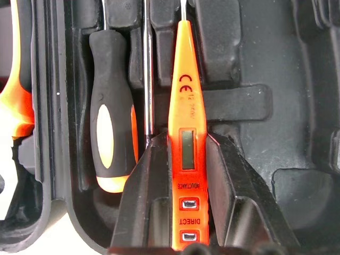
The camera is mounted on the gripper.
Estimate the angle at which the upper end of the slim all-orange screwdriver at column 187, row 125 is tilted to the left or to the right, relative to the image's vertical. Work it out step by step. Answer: Ends: upper column 183, row 0; lower column 191, row 250
Result: 2 degrees left
